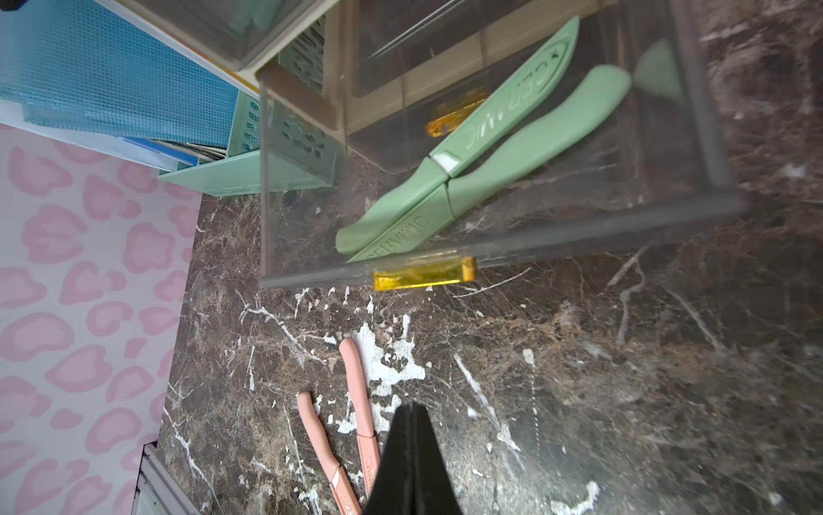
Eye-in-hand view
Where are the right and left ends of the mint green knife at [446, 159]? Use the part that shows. [587, 33] and [340, 253]
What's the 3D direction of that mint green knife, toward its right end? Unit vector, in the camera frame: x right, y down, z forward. x=0.75, y=-0.54, z=-0.37
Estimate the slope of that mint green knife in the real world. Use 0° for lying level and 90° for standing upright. 1 degree
